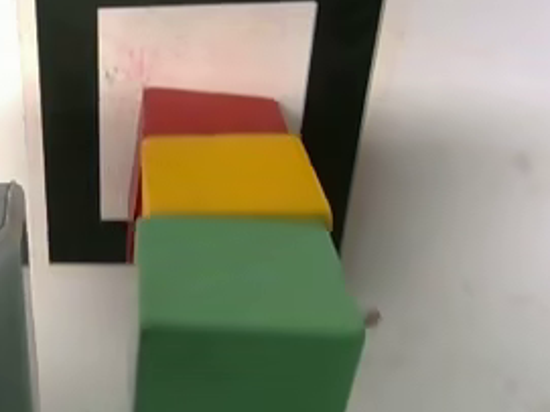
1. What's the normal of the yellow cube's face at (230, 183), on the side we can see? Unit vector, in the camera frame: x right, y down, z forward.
(0.09, -0.88, -0.47)
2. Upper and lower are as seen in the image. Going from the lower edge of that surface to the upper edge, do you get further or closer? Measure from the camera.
Further.
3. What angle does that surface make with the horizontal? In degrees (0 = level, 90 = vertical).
90 deg.
